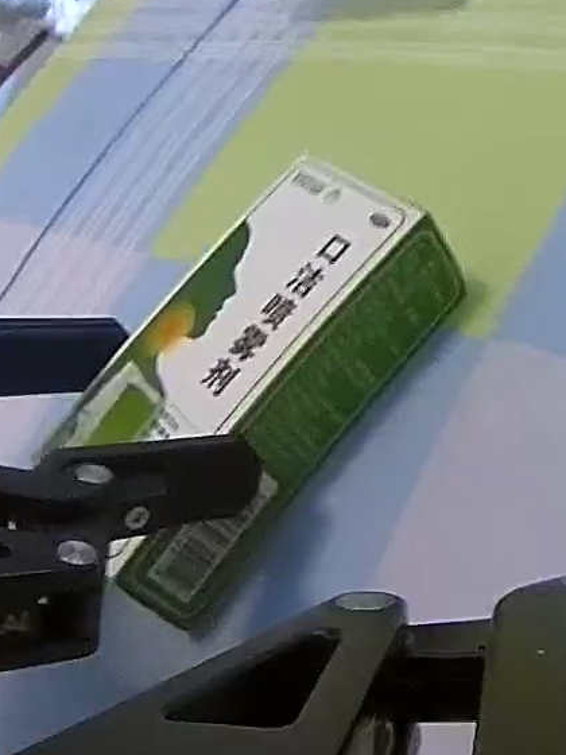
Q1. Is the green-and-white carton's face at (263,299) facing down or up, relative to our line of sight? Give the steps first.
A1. Normal (right, down, forward): x=-0.48, y=-0.53, z=-0.70
Result: up

